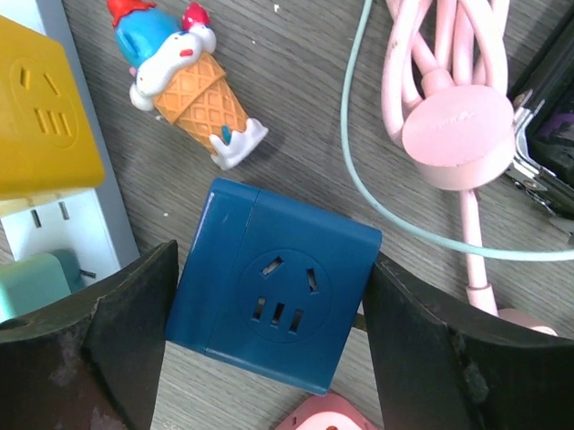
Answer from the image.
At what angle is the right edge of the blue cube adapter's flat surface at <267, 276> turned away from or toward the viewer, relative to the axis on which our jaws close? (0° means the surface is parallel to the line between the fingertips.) toward the viewer by 1°
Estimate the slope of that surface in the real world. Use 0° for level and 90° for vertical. 6°
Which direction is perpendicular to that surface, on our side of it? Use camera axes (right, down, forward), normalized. (0.00, 0.01, -1.00)
